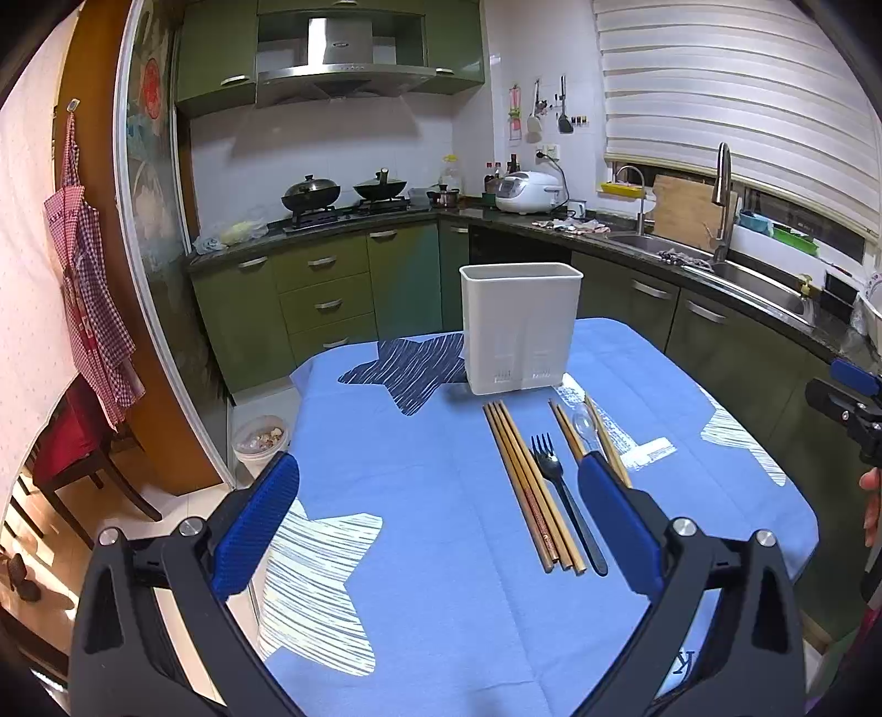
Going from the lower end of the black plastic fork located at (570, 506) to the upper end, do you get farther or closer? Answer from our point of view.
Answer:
Farther
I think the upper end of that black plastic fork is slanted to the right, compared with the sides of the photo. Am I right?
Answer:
No
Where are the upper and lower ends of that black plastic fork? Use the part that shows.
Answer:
(533, 436) and (605, 575)
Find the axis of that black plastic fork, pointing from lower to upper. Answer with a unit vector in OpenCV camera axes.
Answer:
x=-0.18, y=-0.51, z=0.84
